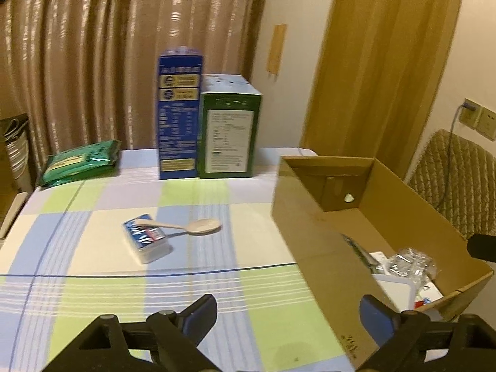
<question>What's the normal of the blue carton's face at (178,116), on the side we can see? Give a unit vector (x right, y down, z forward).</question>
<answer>[0.23, 0.53, -0.82]</answer>
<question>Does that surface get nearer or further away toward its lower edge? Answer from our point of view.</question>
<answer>Further away.</answer>
